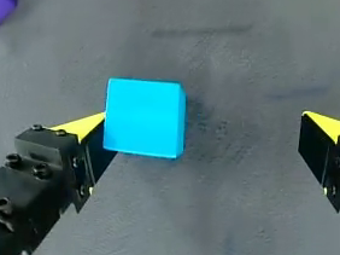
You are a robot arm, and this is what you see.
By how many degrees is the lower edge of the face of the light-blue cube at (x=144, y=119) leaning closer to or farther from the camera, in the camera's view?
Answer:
closer by 2°
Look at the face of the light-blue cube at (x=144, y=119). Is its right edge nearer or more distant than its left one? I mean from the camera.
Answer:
nearer
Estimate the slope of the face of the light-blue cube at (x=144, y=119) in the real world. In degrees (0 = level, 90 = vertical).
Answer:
2°
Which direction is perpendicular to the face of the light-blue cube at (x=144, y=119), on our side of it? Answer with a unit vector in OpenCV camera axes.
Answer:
x=-0.12, y=0.00, z=-0.99
